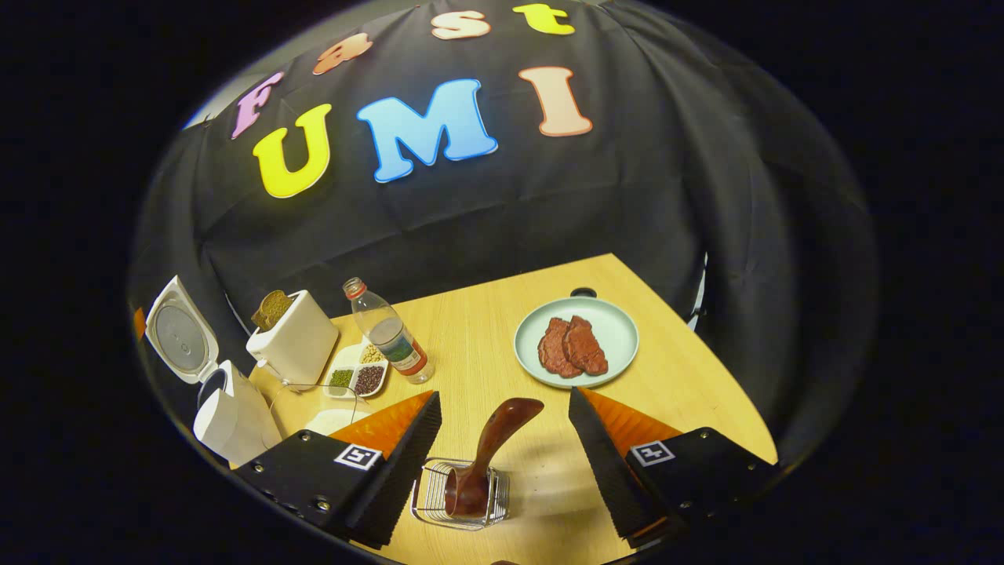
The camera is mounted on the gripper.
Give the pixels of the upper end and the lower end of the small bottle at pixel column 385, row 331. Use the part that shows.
column 348, row 280 and column 427, row 379
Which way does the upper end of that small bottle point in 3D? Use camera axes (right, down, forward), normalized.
(-0.32, -0.83, -0.45)
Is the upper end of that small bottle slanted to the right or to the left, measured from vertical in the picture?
Left.
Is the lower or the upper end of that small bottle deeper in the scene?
Lower.
